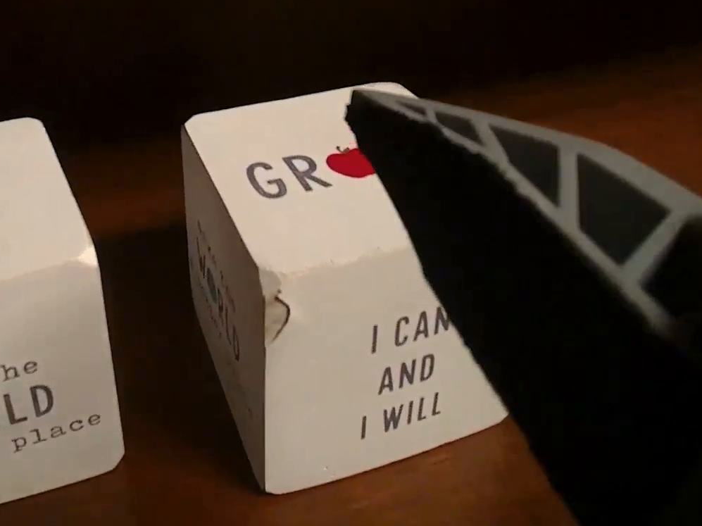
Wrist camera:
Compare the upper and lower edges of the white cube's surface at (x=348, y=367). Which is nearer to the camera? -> Upper
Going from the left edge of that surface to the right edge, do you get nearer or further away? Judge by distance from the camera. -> Further away
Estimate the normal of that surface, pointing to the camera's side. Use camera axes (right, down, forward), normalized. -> [0.43, 0.58, -0.69]
